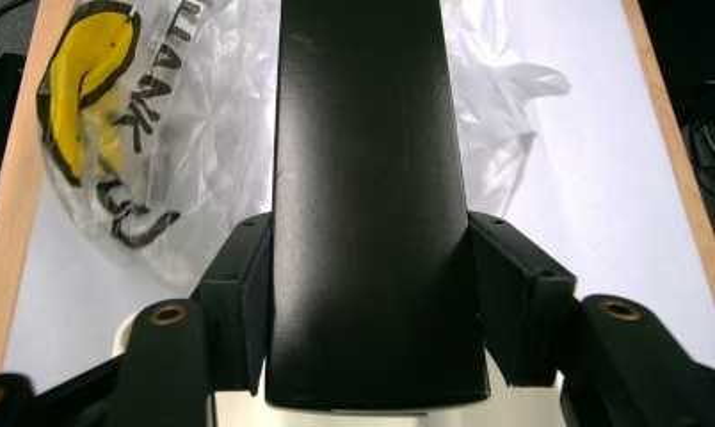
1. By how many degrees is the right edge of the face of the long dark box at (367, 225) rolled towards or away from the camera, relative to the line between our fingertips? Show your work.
Normal (right, down, forward): (0.09, -0.29, -0.95)
Line between the fingertips: (1.00, 0.01, 0.06)
Result: 2 degrees away from the camera
